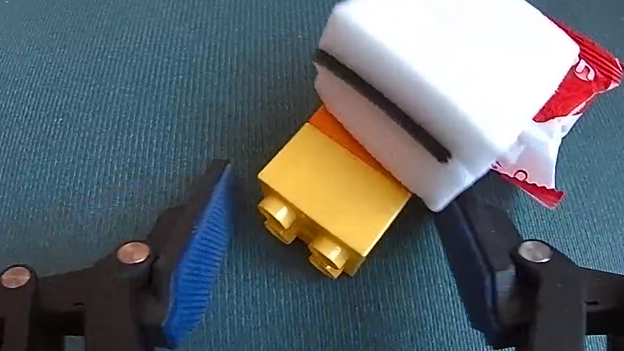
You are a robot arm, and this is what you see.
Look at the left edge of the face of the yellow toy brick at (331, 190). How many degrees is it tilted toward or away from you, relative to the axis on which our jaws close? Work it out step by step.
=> Normal (right, down, forward): x=0.00, y=-0.28, z=-0.96
Line between the fingertips: x=1.00, y=0.01, z=-0.05
Result: 2° toward
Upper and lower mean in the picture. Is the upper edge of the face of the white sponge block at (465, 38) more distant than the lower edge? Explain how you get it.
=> Normal (right, down, forward): x=0.08, y=-0.42, z=-0.90
Result: yes
